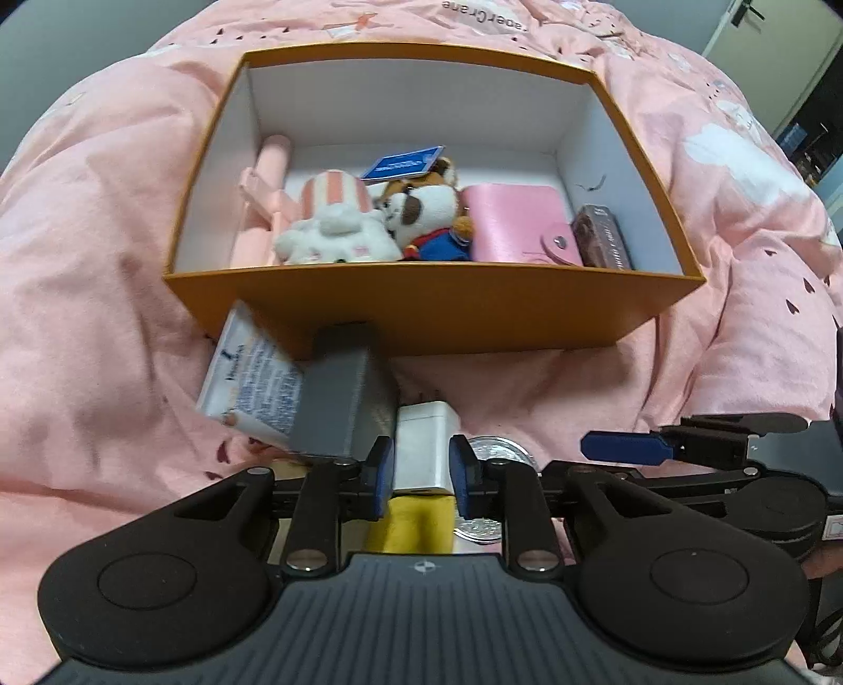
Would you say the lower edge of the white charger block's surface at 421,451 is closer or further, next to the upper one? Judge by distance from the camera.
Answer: closer
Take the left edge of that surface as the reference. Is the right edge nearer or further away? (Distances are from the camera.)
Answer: nearer
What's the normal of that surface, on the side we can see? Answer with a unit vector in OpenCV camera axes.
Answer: [-0.36, -0.48, -0.80]
